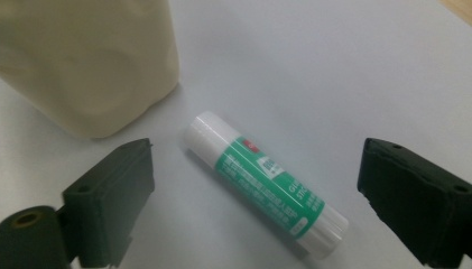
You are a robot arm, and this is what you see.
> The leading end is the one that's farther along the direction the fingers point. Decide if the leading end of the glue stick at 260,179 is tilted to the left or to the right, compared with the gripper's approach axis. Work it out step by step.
Ends: left 194,120; right 336,245
Axis, right to left (right, down, forward): (-0.74, -0.63, 0.25)
Fingers: (-0.01, -0.31, 0.95)
Result: Left.
